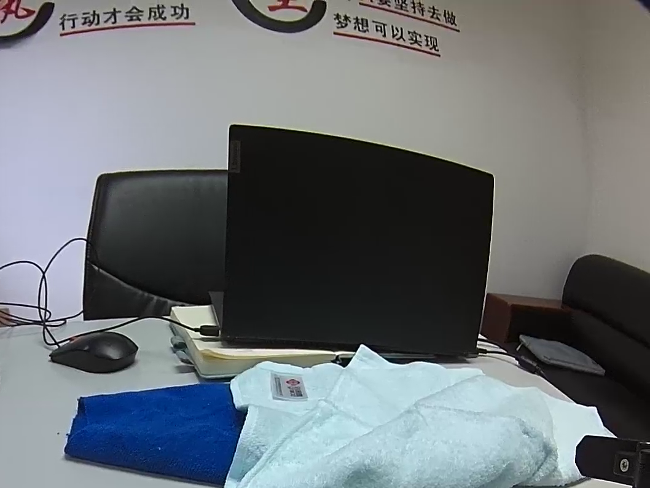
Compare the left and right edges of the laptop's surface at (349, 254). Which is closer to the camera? The left edge
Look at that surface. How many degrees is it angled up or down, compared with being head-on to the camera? Down by 6°
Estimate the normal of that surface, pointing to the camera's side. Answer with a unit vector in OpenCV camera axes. x=0.31, y=0.08, z=-0.95
